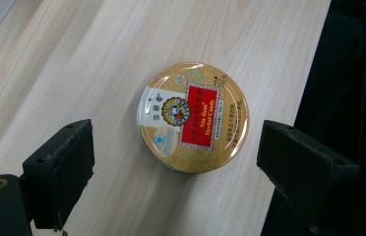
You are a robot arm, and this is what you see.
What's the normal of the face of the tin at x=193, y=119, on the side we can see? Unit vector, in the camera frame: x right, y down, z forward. [0.17, -0.18, -0.97]
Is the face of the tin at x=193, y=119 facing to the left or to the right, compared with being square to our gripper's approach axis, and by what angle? right by 3°
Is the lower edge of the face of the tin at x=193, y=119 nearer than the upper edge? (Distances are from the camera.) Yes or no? yes
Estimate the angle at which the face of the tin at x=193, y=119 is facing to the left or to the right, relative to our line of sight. right by 13°
